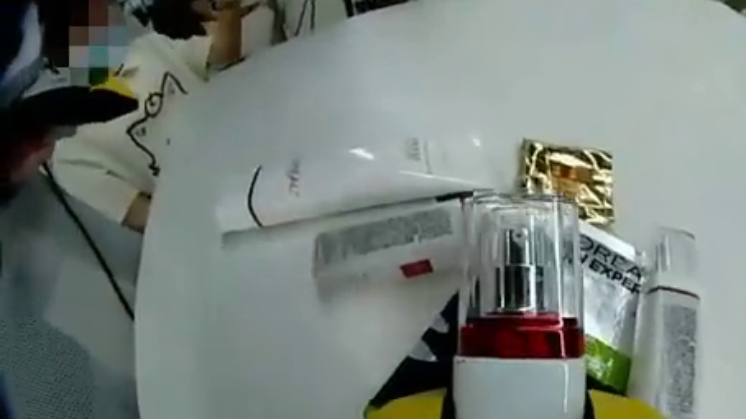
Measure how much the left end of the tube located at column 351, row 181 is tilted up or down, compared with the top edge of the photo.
Down by 10°
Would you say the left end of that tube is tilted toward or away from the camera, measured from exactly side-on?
Away from the camera
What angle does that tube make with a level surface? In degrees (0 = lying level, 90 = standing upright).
6°
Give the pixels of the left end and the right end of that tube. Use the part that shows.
column 216, row 211 and column 490, row 161
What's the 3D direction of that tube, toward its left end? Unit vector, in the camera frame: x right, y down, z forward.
x=-0.98, y=0.16, z=0.07
